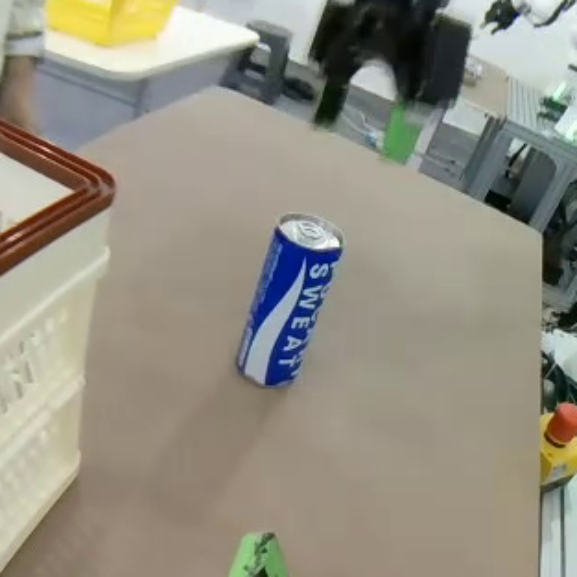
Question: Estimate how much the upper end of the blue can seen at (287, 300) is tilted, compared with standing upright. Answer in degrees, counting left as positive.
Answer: 2

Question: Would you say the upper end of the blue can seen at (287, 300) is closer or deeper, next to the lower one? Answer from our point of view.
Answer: Closer.

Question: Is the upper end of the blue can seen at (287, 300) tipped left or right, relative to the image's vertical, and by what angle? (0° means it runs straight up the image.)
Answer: Right by 18°.

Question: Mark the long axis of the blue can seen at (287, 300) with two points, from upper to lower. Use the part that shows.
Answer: (314, 216) and (261, 385)

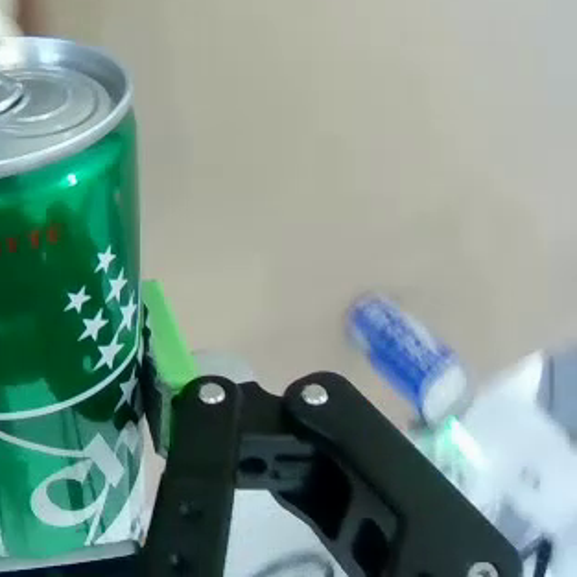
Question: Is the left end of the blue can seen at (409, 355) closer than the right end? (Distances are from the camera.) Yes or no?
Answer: No.

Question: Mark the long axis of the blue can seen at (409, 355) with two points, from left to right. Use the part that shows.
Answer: (354, 303) and (462, 408)

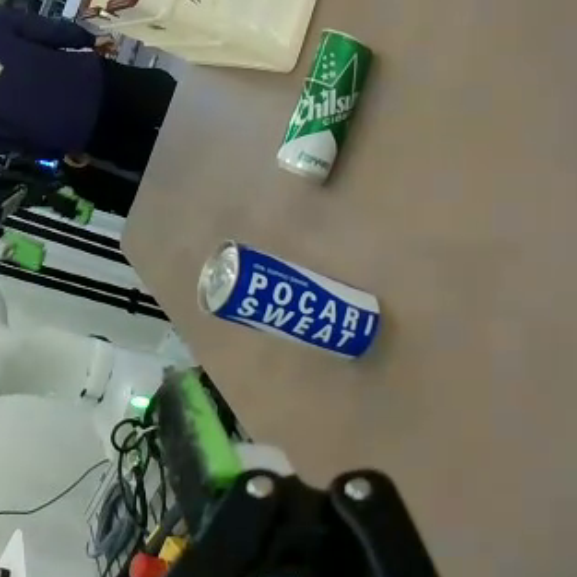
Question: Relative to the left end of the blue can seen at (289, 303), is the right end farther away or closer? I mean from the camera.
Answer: Farther away.

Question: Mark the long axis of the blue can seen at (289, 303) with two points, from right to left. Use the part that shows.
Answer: (377, 334) and (201, 273)

